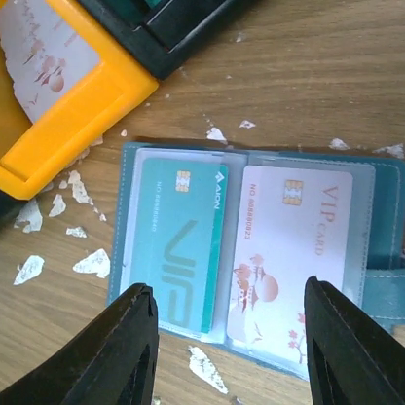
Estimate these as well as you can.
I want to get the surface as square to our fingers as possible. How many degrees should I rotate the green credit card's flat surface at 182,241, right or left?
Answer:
turn it right by 32°
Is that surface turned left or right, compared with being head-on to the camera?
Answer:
left
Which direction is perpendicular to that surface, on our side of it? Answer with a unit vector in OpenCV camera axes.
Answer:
x=-0.54, y=0.00, z=-0.84
